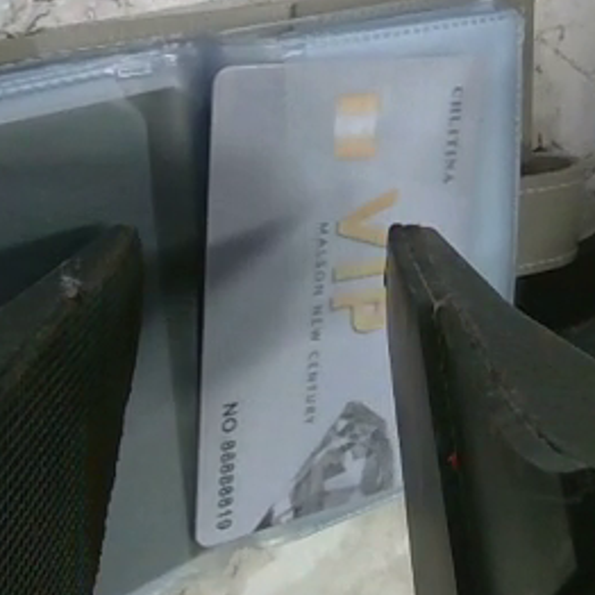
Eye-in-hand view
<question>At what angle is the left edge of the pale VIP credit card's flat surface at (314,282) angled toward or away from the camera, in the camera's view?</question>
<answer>36° toward the camera.</answer>
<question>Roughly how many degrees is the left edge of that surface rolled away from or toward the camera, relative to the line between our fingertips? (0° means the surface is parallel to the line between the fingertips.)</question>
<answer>32° toward the camera.</answer>
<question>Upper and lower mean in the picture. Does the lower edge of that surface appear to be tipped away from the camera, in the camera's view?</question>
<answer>Yes.</answer>
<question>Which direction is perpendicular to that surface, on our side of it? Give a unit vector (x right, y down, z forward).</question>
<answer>[0.53, 0.36, -0.77]</answer>
